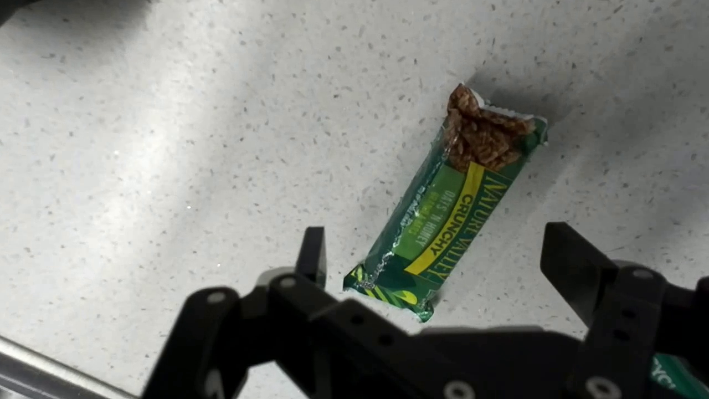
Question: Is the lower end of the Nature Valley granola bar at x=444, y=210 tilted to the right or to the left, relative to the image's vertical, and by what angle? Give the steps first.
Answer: Ends: lower x=380, y=314; upper x=511, y=100
Result: to the left by 31 deg

